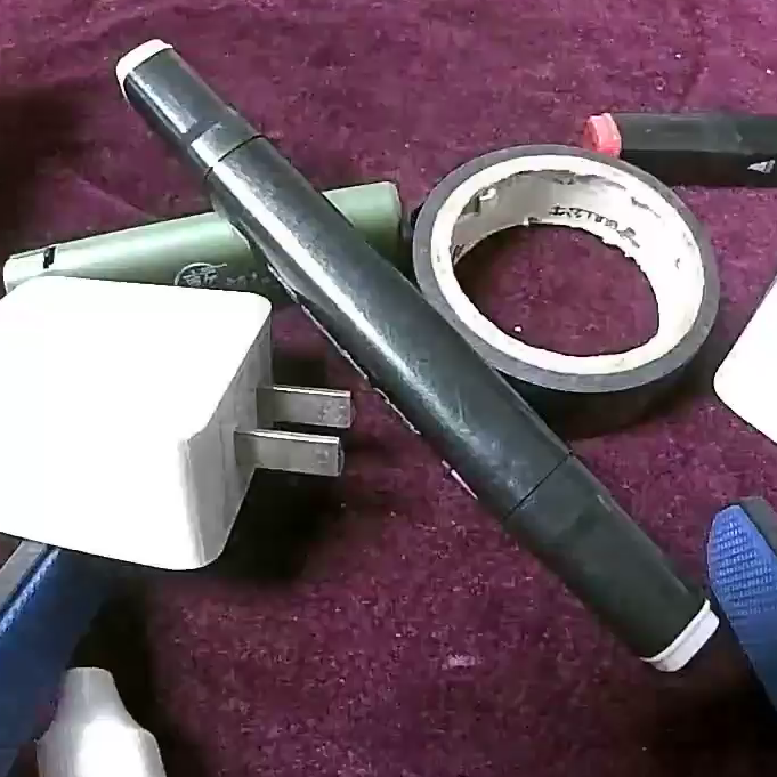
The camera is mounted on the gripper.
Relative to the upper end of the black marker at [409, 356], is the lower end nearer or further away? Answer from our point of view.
nearer
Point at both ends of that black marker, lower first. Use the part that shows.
[693, 656] and [131, 50]
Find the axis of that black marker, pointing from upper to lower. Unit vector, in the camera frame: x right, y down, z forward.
[0.66, 0.73, -0.18]
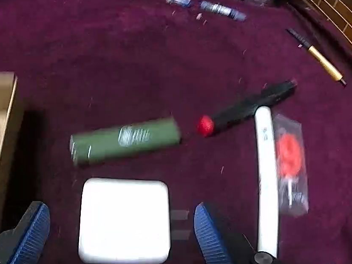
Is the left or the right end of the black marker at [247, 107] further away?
the right end
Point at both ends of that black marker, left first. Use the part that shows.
[199, 132] and [295, 82]
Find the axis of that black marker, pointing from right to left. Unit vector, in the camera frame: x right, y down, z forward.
[-0.79, 0.36, -0.50]
